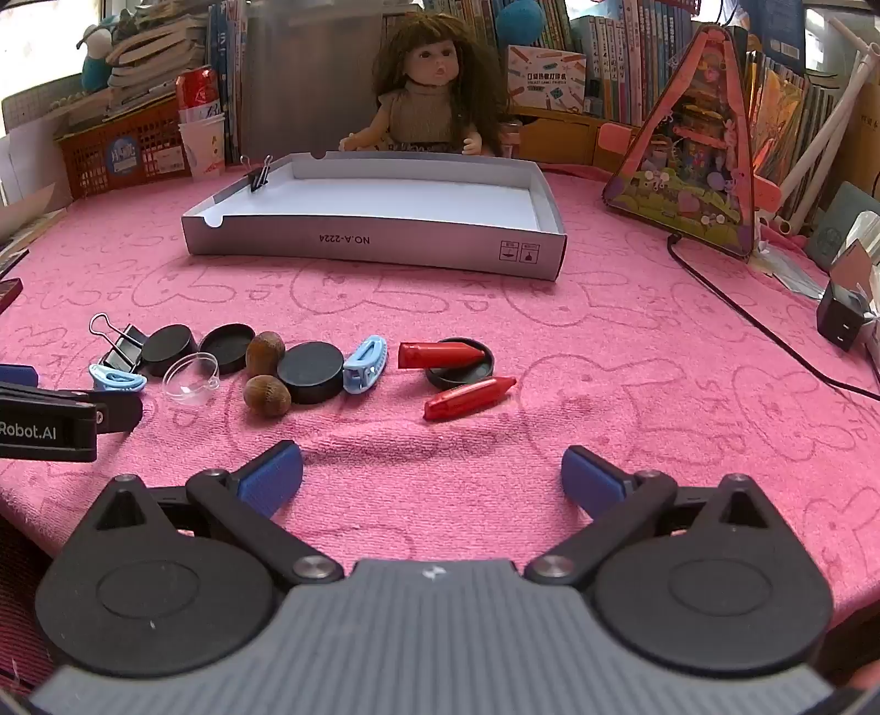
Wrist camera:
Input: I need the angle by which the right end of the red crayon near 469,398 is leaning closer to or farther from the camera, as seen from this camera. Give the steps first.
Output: Ends: right 516,381; left 422,414
Axis, left to right (right, down, forward): (0.90, -0.26, 0.36)
Result: Farther by 24 degrees
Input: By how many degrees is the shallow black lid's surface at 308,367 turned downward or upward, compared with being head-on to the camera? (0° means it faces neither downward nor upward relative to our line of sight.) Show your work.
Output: Normal (right, down, forward): (0.03, -0.77, -0.63)
Result: Up by 50 degrees
